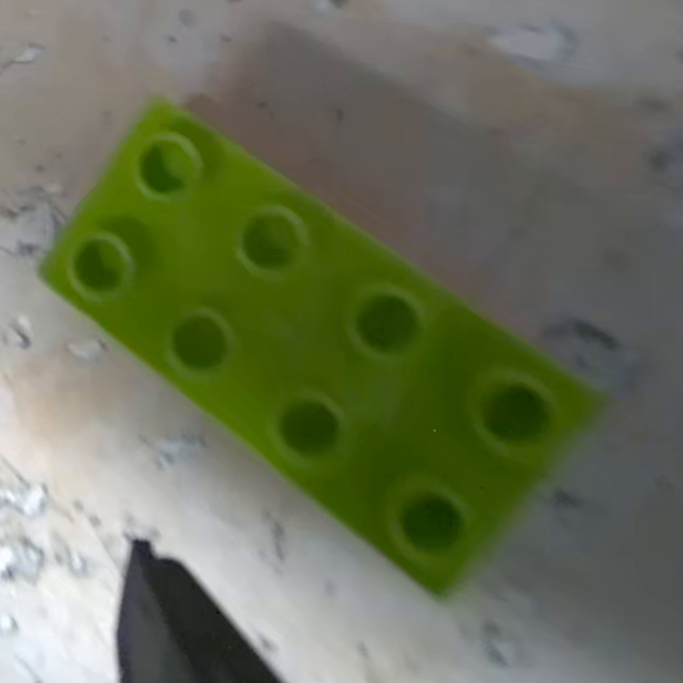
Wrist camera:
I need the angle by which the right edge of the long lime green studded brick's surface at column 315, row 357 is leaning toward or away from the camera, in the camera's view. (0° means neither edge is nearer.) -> Away by 7 degrees
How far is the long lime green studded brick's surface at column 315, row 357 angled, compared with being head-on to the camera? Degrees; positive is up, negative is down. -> -8
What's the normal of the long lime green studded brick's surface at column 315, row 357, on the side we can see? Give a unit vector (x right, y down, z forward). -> x=0.14, y=0.12, z=-0.98
